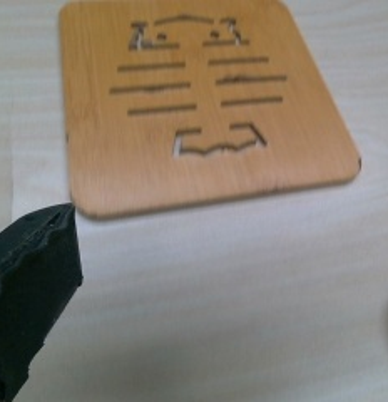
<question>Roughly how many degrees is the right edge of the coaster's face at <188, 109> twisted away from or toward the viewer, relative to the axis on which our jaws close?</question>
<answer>8 deg away</answer>
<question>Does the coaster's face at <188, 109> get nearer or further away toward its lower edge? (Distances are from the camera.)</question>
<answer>nearer</answer>
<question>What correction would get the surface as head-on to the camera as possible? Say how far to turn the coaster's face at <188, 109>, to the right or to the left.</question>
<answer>turn it 6 deg left</answer>
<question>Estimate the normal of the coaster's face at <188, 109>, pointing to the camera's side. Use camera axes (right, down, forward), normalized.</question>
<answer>x=0.08, y=-0.46, z=-0.88</answer>
